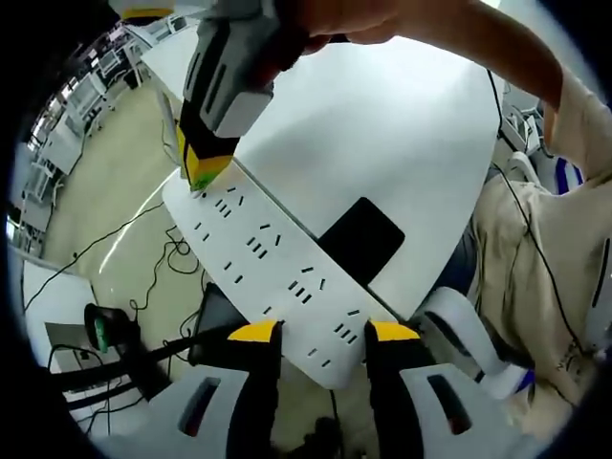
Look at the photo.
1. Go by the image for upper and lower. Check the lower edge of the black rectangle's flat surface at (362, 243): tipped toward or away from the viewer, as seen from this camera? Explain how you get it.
Normal (right, down, forward): x=-0.01, y=-0.26, z=-0.97
Result: toward
